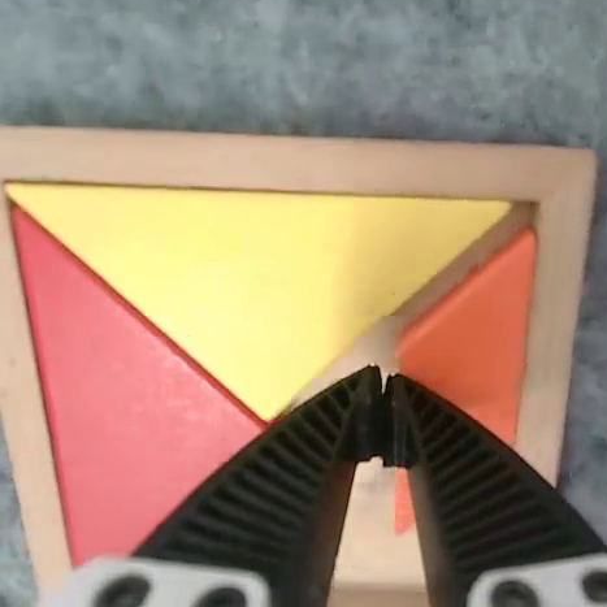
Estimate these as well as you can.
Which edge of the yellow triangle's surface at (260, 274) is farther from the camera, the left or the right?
The left edge

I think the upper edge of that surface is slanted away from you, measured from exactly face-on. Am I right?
No

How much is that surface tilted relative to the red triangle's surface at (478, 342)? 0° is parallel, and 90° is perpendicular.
1 degree

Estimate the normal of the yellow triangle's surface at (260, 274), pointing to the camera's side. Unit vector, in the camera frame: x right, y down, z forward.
(-0.20, 0.35, -0.91)

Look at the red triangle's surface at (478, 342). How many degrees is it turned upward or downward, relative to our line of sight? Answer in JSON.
{"direction": "down", "degrees": 24}

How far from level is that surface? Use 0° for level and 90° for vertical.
1 degree

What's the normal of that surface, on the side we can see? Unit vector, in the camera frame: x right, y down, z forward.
(-0.21, 0.34, -0.92)

